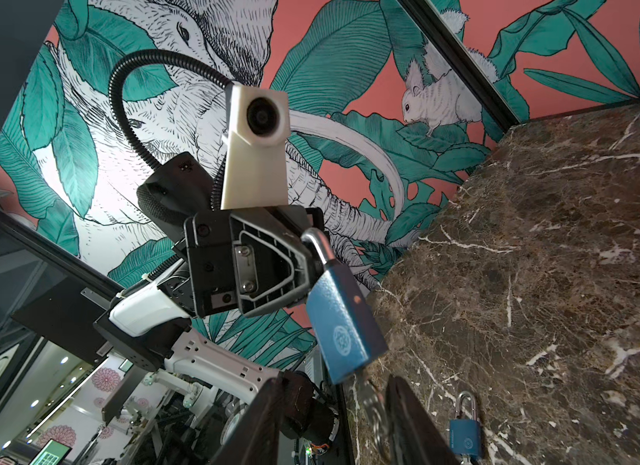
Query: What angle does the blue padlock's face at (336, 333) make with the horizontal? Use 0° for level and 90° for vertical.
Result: 44°.
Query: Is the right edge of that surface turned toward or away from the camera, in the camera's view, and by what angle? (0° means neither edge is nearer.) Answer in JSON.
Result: {"direction": "toward", "degrees": 48}
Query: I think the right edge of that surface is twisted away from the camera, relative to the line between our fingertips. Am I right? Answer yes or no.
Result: No.
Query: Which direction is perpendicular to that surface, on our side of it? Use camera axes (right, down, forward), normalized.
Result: (-0.76, -0.02, -0.65)
